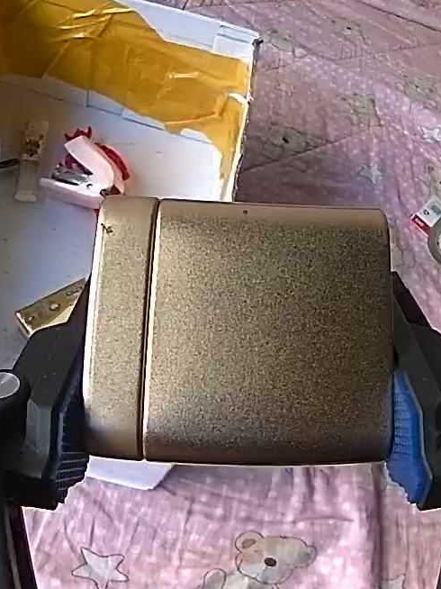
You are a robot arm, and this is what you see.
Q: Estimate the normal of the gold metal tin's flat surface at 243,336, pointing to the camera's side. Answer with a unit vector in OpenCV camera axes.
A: x=0.03, y=-0.14, z=-0.99
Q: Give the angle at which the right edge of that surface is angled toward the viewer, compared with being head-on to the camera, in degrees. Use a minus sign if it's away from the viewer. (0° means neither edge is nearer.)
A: -4
